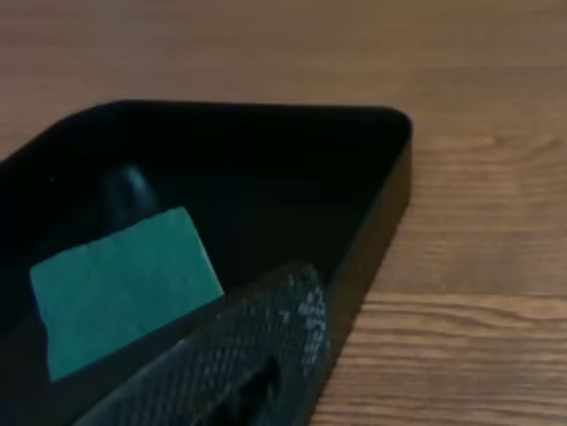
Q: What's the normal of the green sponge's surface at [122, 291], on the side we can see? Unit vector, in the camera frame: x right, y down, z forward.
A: [-0.19, -0.72, -0.66]
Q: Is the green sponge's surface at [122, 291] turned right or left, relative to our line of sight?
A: left
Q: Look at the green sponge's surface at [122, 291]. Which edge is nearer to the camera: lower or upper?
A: the lower edge
